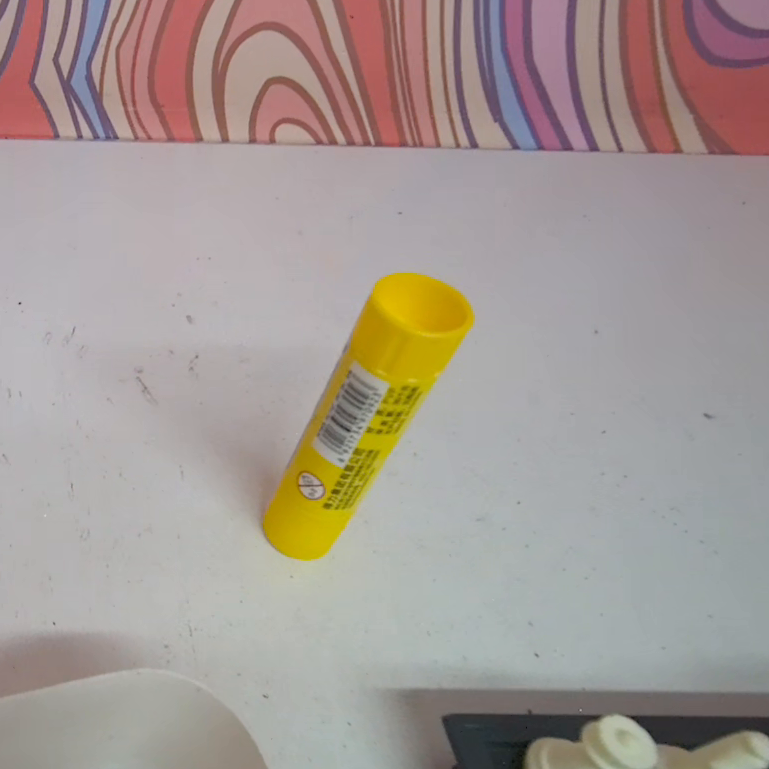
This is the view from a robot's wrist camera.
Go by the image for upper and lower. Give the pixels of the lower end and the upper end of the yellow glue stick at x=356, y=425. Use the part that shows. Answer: x=286, y=555 and x=434, y=279
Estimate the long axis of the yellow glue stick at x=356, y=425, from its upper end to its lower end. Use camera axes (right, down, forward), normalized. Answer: x=-0.36, y=0.74, z=0.57
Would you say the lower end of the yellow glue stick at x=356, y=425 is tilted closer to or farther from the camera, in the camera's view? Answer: farther
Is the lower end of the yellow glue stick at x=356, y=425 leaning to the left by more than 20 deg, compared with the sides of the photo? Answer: yes
